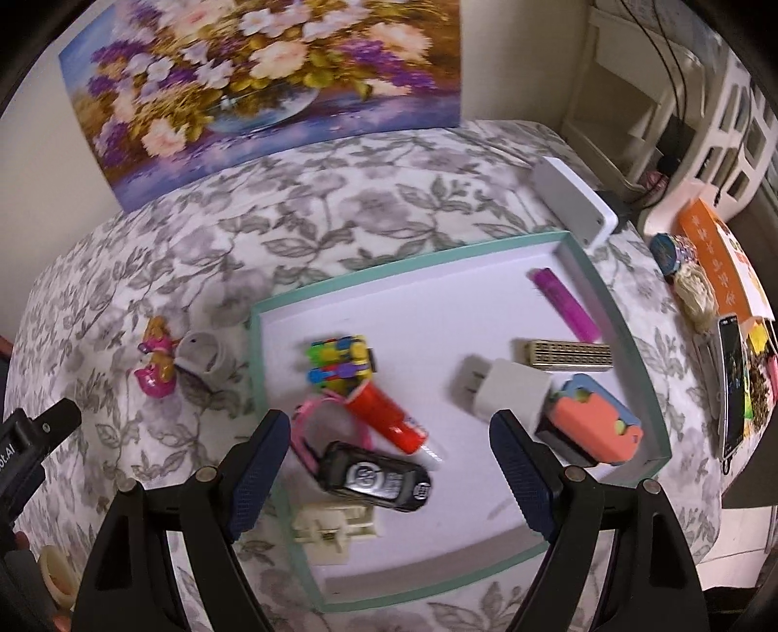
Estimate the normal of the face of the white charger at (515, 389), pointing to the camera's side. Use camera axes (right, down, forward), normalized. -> (-0.45, -0.61, -0.65)
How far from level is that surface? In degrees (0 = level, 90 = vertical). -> 29°
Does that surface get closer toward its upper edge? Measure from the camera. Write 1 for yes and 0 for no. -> 0
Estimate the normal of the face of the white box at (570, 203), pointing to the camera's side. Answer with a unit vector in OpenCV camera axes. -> (-0.93, 0.27, -0.24)
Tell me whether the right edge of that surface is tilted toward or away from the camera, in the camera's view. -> toward the camera
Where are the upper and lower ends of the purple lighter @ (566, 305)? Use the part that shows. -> (536, 268) and (595, 343)
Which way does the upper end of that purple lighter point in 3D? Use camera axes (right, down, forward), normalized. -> (-0.52, -0.76, 0.39)
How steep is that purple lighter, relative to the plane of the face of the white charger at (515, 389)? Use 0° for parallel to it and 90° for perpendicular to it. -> 26°
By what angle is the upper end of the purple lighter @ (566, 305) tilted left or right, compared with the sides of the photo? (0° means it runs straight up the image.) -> left by 38°
